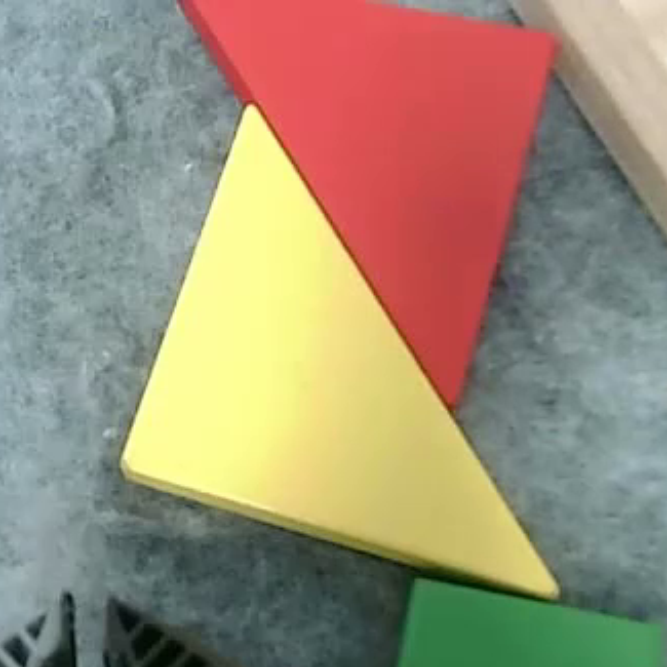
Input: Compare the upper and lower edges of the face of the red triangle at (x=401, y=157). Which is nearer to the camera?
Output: the lower edge
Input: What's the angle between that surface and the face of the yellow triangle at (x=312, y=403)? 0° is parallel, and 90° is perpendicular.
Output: 3°
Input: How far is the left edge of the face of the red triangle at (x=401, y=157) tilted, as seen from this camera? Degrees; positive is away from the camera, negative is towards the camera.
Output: -7
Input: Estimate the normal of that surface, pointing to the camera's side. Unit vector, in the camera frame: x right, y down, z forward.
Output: x=0.05, y=-0.37, z=-0.93
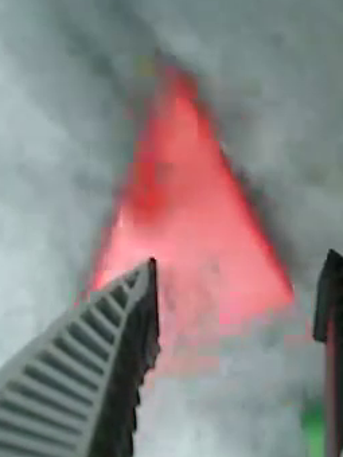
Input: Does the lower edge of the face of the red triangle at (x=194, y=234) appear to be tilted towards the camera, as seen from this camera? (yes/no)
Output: no
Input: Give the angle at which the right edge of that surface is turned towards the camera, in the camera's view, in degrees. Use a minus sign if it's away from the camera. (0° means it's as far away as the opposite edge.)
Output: -4
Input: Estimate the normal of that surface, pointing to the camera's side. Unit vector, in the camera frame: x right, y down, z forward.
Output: x=0.02, y=0.66, z=-0.75
